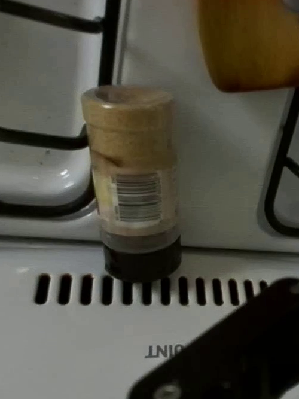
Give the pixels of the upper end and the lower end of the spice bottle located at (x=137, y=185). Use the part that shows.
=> (x=127, y=85) and (x=147, y=281)
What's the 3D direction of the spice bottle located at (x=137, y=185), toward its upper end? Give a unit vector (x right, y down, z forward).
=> x=-0.07, y=-0.90, z=-0.43
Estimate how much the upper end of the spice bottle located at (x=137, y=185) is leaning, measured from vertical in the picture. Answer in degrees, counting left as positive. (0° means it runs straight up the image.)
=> 6
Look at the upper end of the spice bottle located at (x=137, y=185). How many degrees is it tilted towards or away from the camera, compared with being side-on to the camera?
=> towards the camera by 25 deg
